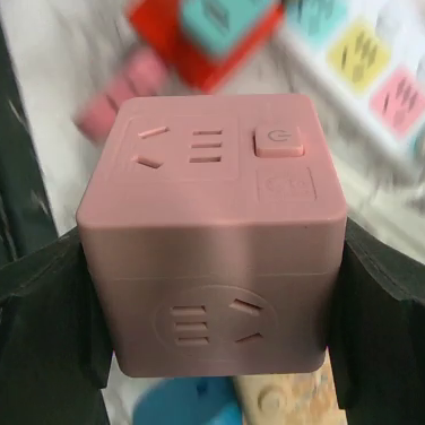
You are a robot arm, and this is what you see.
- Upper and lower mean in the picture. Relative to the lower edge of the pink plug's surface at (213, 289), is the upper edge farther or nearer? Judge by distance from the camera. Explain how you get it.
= Normal (right, down, forward): [-0.02, 0.66, -0.75]
Result: Nearer.
